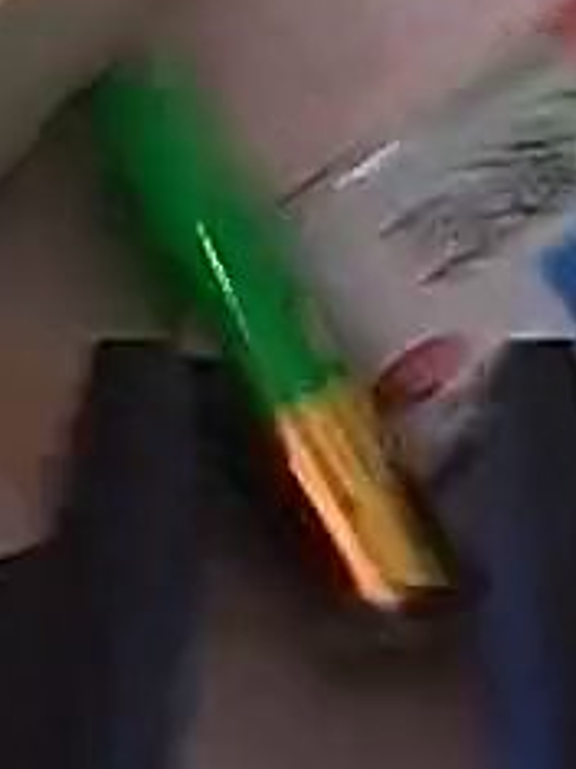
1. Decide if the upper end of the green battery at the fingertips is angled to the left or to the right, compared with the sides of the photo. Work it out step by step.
Ends: upper column 122, row 63; lower column 422, row 611
Result: left
